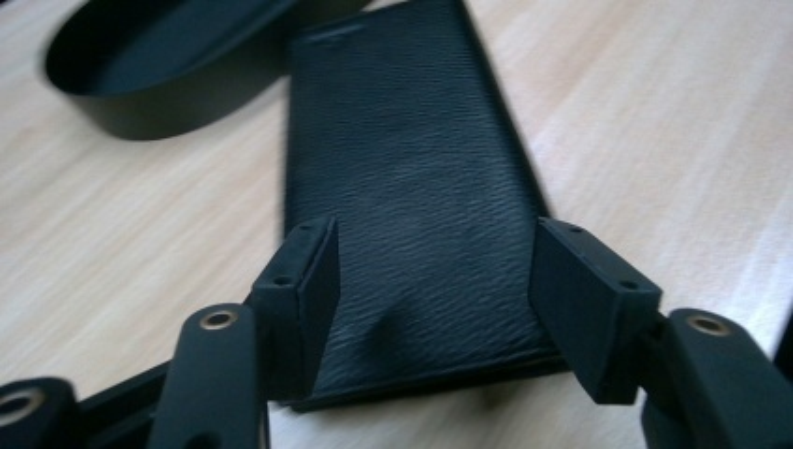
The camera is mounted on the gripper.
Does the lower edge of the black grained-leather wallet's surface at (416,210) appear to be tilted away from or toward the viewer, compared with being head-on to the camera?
toward the viewer
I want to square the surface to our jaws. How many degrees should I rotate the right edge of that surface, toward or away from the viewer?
turn it away from the viewer by 12 degrees
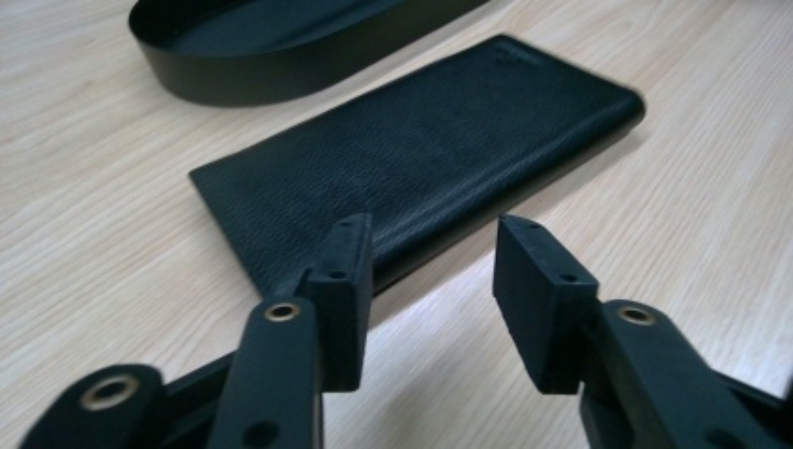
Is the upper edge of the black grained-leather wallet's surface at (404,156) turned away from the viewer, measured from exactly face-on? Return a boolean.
true
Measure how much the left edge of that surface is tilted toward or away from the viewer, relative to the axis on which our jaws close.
away from the viewer by 4 degrees
